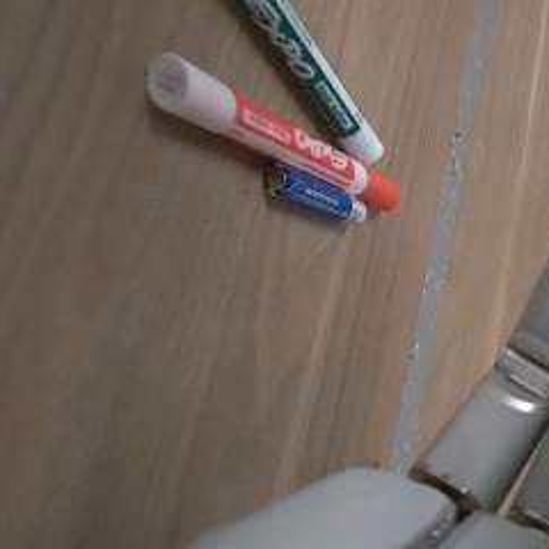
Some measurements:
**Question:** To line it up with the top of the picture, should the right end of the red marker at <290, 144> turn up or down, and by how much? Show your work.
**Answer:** Ends: right <398, 199>; left <147, 72>
Result: turn it up by 27°

